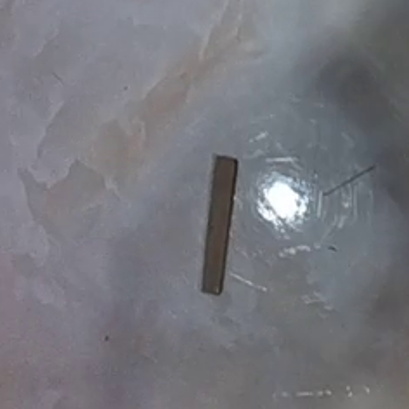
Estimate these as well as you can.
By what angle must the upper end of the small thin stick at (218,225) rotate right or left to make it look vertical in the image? turn it 6 deg left
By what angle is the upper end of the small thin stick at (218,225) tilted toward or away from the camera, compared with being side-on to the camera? 4 deg toward
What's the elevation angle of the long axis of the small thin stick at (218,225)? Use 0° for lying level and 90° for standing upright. 0 deg
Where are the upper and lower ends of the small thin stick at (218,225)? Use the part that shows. (226,156) and (213,294)
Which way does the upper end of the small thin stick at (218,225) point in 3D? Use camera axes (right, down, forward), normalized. x=0.12, y=-0.99, z=-0.04
